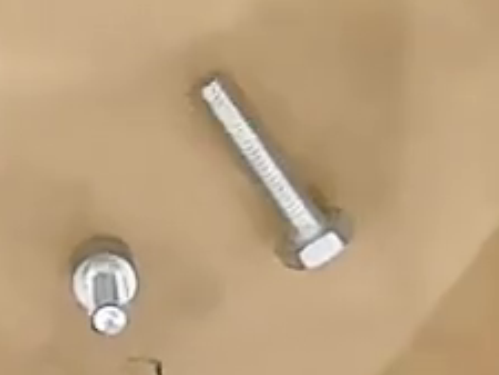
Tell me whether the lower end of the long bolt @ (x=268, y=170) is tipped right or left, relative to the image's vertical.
Right
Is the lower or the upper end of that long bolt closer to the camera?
Upper
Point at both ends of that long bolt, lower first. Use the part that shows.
(x=331, y=263) and (x=205, y=77)
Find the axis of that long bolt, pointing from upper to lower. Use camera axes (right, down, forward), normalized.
[0.55, 0.79, 0.26]
